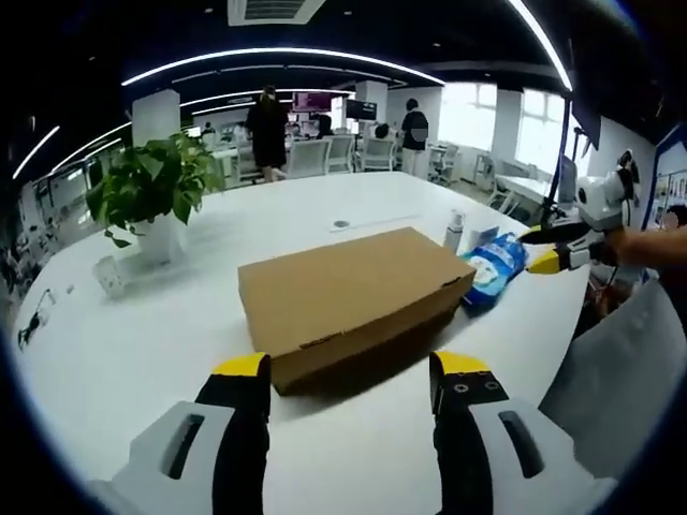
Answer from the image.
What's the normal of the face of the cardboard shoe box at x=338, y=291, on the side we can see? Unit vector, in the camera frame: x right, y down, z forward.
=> (0.00, -0.82, -0.57)
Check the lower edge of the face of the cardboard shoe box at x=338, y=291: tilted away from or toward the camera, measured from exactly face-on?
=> Toward.
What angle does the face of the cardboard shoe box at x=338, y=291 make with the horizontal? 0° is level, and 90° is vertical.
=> 2 deg.
